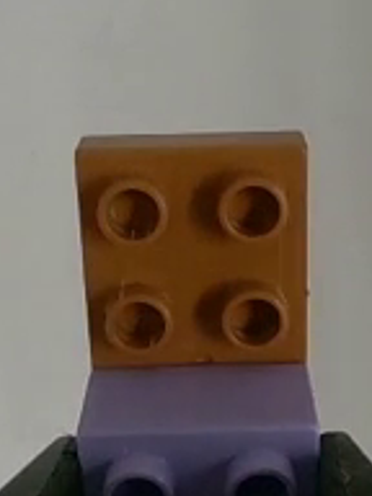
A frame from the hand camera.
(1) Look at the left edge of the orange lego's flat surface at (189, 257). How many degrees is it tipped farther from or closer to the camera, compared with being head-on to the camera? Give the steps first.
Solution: Normal (right, down, forward): [-0.04, 0.20, -0.98]
Result: 2° farther from the camera
